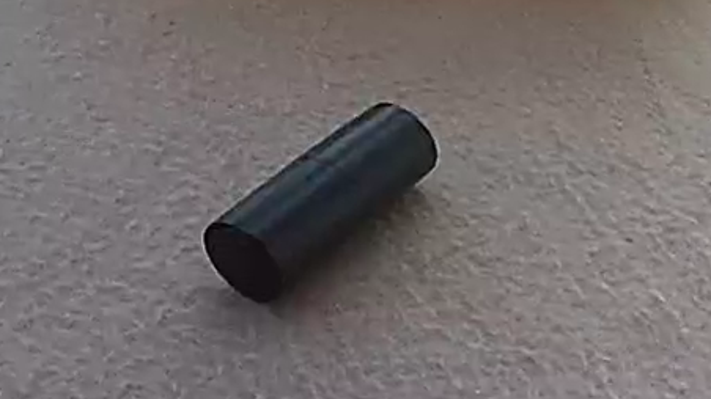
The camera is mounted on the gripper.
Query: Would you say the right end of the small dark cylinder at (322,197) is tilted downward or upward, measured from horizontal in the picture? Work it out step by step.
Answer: Ends: right (422,123); left (222,275)
Result: up
